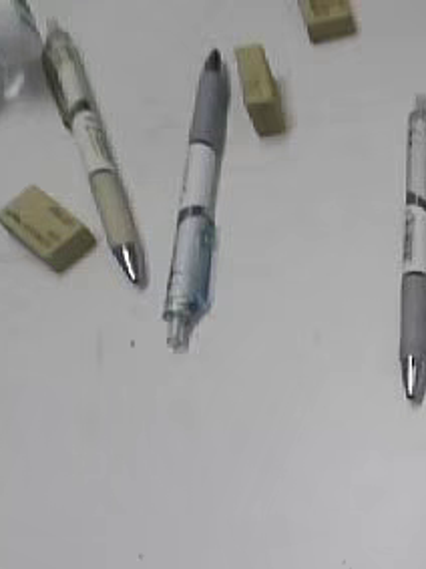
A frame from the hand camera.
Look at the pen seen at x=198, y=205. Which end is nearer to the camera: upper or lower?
the lower end
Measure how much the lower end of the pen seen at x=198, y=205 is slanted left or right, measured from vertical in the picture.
7° left
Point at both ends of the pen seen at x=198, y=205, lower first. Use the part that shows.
x=180, y=351 and x=218, y=51
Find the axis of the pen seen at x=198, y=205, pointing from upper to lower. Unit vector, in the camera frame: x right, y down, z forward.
[-0.12, 0.86, -0.49]
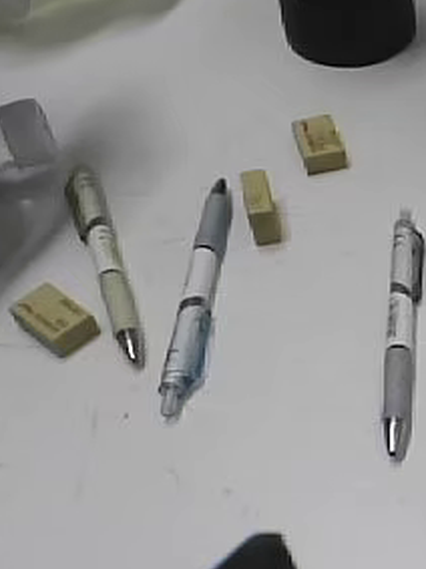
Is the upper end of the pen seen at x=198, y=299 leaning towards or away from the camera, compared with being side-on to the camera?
away from the camera
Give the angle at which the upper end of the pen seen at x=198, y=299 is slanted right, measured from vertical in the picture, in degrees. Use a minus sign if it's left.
12
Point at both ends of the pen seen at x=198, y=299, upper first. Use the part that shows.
x=223, y=180 and x=173, y=418
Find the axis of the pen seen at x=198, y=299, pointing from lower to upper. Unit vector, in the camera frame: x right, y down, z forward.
[0.15, -0.73, 0.67]
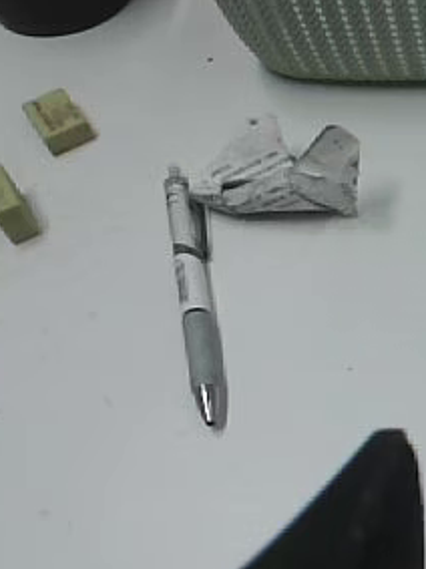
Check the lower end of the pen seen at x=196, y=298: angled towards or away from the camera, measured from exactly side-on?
towards the camera
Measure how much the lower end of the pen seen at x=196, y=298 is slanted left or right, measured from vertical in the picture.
8° right
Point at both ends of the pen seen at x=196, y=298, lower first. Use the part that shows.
x=214, y=428 and x=177, y=167
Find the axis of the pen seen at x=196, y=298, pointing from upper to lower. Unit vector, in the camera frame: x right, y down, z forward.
[0.11, 0.71, -0.69]
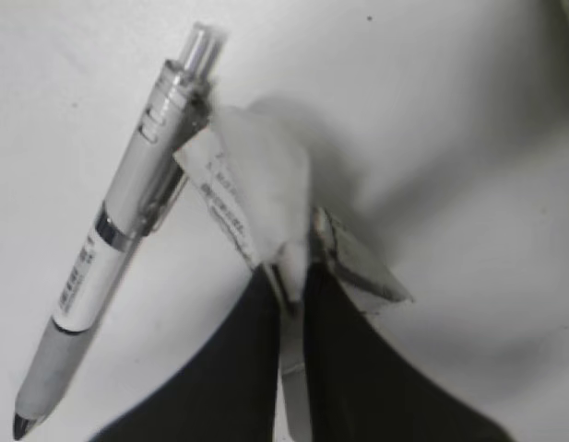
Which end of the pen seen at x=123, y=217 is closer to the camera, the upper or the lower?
the upper end
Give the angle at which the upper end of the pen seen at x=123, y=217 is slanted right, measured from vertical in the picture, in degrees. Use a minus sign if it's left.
25
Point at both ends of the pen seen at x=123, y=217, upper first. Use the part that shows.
x=211, y=28 and x=19, y=440
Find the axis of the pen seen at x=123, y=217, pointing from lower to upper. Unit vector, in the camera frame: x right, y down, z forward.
[0.48, -0.81, -0.34]
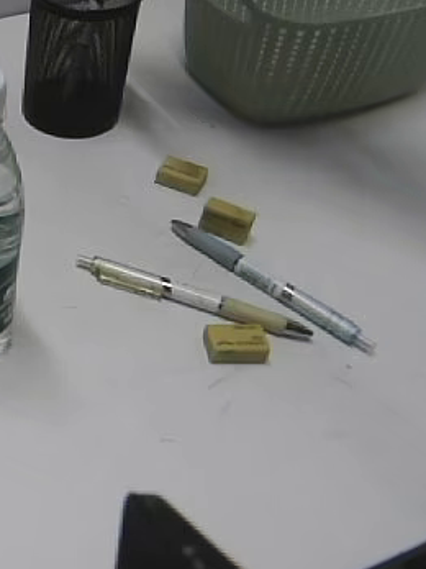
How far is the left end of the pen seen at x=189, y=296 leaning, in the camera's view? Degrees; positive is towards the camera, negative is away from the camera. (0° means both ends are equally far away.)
-3
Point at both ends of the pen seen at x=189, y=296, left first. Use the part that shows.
x=76, y=263 and x=312, y=333
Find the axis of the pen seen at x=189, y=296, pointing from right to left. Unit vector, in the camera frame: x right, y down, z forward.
[-0.95, -0.30, 0.03]
